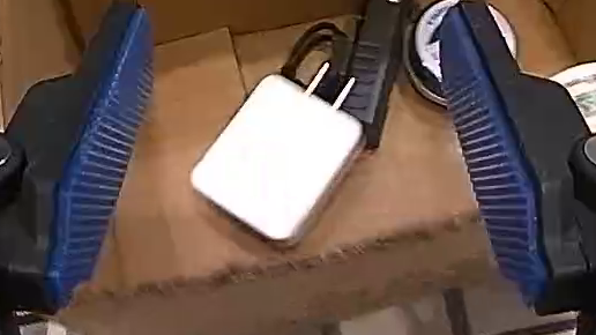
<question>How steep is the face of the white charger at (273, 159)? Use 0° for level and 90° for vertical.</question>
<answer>13°.</answer>
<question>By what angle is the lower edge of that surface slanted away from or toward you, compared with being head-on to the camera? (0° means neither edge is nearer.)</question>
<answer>8° toward.</answer>
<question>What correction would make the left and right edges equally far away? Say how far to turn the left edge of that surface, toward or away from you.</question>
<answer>Turn it 3° toward me.</answer>
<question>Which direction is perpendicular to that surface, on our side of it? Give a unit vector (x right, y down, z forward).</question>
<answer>x=-0.02, y=-0.12, z=-0.99</answer>
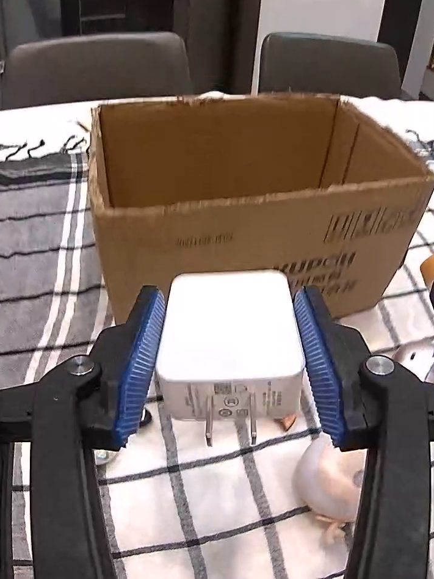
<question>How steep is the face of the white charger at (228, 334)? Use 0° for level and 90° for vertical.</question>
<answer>11°.</answer>
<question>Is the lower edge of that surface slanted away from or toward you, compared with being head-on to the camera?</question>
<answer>Toward.</answer>
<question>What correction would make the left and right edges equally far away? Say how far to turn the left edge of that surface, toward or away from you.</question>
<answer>Turn it 7° toward me.</answer>
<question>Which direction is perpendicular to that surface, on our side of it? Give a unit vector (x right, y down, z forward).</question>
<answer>x=-0.12, y=-0.57, z=-0.81</answer>
